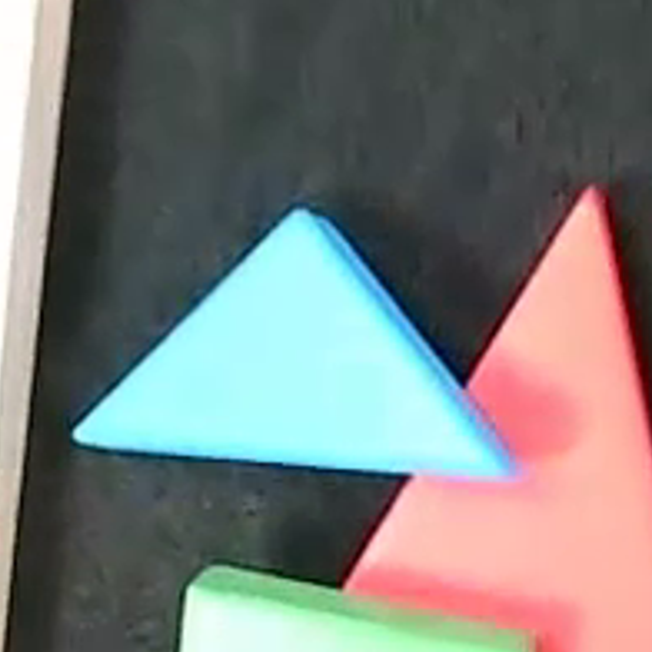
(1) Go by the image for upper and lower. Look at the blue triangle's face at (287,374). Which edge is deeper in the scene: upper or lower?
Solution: the lower edge
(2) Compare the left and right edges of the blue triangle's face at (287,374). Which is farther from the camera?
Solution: the left edge
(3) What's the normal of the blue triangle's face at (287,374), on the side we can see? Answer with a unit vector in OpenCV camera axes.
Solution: (-0.28, 0.16, -0.94)
